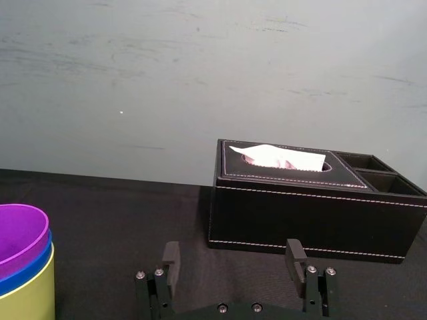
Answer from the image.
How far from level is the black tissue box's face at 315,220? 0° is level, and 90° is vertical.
89 degrees.

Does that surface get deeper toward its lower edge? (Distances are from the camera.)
Yes.

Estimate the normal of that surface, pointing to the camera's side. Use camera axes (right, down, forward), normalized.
x=-0.03, y=0.42, z=-0.91

